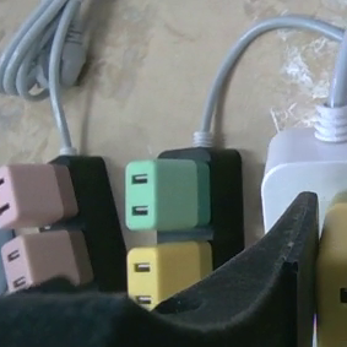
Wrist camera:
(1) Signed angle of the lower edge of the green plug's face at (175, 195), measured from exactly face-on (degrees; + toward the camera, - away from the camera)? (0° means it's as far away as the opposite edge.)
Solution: 4
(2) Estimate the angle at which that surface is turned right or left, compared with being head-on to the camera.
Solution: right by 44°
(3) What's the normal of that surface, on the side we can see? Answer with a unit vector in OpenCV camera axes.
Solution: x=0.69, y=-0.08, z=-0.72
